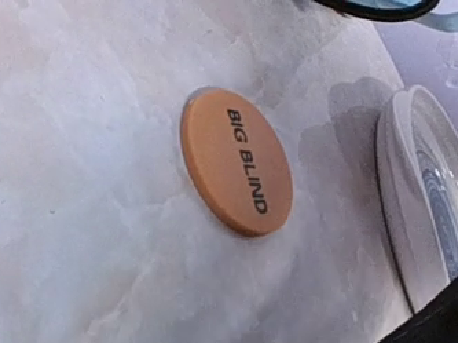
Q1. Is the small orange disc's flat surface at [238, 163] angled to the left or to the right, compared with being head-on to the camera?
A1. right

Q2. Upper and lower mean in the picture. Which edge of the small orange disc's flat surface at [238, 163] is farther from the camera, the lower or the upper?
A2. upper

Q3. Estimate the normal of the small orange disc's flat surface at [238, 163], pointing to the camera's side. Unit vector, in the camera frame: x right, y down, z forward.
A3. [0.72, -0.36, -0.59]

